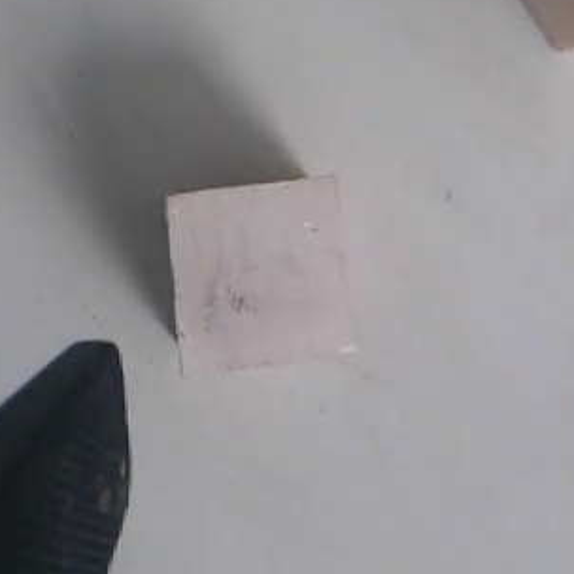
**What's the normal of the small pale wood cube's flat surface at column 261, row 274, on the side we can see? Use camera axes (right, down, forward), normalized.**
(0.11, 0.09, -0.99)

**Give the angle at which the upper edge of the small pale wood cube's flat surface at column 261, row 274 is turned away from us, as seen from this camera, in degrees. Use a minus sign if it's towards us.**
-4

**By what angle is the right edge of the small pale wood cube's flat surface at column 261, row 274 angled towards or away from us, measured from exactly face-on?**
5 degrees away from us

